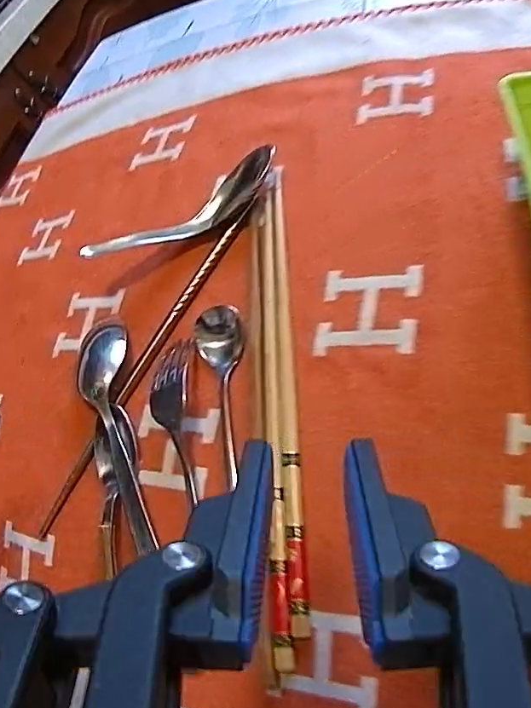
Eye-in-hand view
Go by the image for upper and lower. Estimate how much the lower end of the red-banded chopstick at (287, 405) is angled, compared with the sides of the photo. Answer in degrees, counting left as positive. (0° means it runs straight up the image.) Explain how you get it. Ends: lower (301, 639); upper (276, 170)
Result: -3
